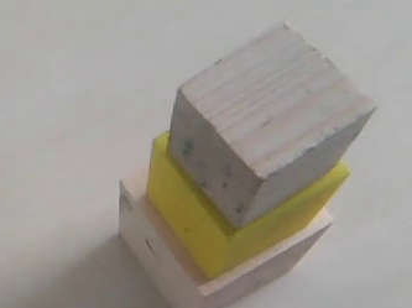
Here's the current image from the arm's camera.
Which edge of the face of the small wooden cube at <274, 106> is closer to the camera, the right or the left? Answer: left
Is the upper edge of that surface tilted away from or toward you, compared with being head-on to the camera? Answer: away
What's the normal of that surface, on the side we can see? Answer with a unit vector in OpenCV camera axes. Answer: [0.11, -0.49, -0.87]
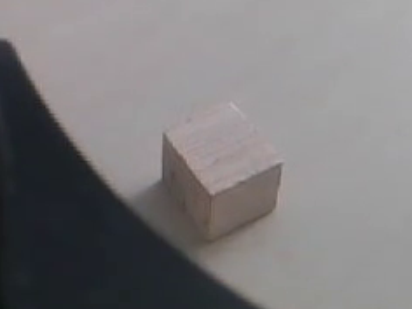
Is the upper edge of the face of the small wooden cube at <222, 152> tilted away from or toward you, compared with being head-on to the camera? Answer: away
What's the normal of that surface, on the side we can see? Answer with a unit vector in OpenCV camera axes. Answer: [0.09, -0.56, -0.82]
